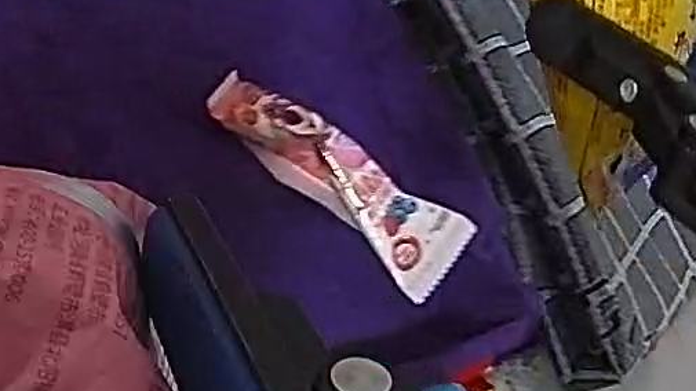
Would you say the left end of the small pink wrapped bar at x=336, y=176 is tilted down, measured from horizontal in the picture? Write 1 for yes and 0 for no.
0
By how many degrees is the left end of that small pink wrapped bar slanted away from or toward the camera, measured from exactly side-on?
1 deg toward the camera
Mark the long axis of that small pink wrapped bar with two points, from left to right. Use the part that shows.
x=216, y=87 and x=454, y=267
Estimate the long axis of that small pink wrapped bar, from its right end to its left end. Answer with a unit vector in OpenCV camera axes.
[-0.80, -0.60, -0.05]
